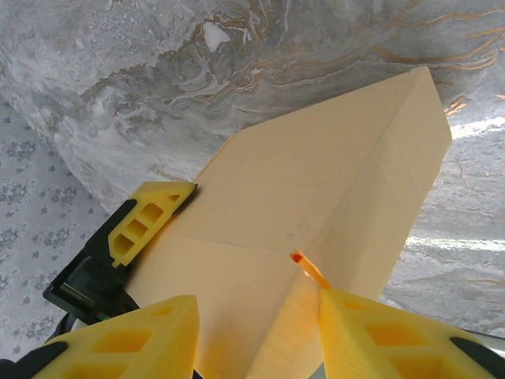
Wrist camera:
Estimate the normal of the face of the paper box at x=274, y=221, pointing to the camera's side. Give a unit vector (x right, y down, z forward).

(-0.59, -0.69, -0.43)

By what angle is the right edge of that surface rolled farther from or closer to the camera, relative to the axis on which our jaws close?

35 degrees closer

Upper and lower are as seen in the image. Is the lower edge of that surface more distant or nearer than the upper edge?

Nearer

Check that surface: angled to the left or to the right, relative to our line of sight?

Left

